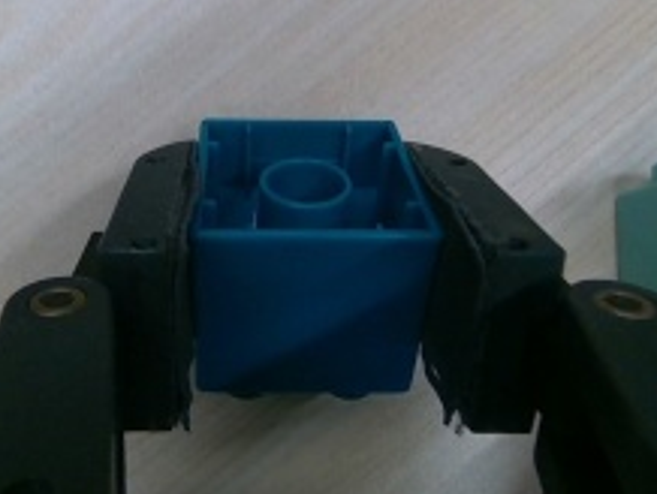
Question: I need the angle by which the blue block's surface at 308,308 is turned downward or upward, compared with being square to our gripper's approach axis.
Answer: downward by 3 degrees

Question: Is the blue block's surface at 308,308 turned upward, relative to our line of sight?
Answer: no

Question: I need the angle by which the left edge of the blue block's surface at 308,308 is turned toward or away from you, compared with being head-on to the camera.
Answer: toward me by 6 degrees

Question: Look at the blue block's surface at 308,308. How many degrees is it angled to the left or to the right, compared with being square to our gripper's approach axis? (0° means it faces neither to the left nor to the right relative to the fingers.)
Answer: 0 degrees

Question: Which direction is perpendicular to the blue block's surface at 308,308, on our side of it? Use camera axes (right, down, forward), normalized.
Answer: x=0.12, y=0.47, z=-0.88

